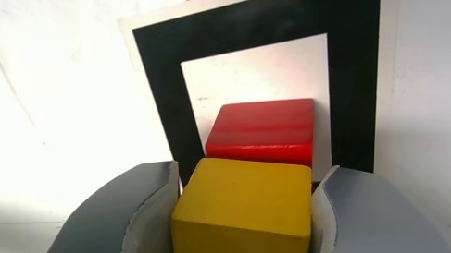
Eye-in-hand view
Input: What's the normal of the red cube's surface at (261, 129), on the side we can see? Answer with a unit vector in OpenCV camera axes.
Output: (-0.12, -0.88, -0.45)
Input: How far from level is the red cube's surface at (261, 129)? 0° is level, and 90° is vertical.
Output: 89°
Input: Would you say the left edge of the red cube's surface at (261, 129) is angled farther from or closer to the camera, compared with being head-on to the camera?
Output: farther
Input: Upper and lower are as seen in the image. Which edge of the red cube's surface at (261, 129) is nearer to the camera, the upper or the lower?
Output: lower
